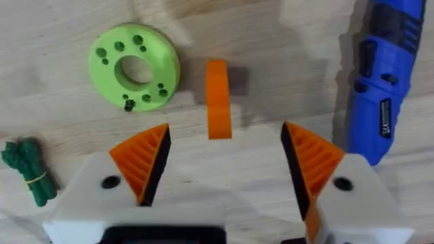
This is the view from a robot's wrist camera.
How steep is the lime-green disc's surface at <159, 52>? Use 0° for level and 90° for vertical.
1°
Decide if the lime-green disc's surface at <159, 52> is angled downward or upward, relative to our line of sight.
down
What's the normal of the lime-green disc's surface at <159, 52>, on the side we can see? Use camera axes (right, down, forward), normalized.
[0.02, 0.51, -0.86]
